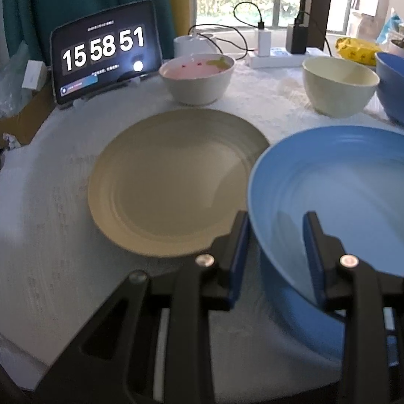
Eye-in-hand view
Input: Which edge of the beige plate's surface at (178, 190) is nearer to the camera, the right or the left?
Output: right
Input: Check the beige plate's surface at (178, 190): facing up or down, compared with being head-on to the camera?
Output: up
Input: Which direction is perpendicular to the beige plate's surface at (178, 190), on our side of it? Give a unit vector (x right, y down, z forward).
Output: x=-0.13, y=-0.59, z=-0.79
